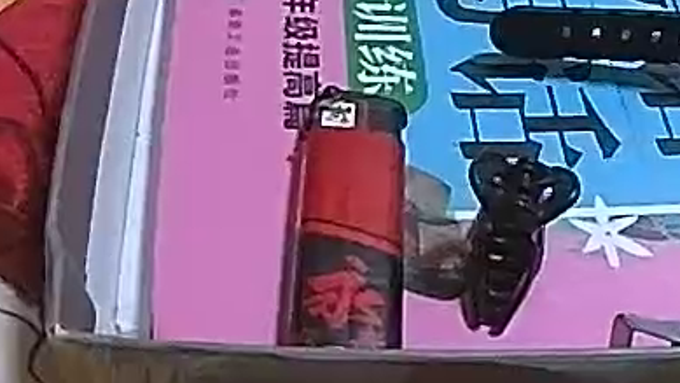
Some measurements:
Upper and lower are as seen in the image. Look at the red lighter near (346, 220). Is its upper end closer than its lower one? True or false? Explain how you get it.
Ends: upper (352, 90); lower (342, 349)
Axis, lower to upper (right, down, forward): x=0.04, y=-0.76, z=0.65
Result: false

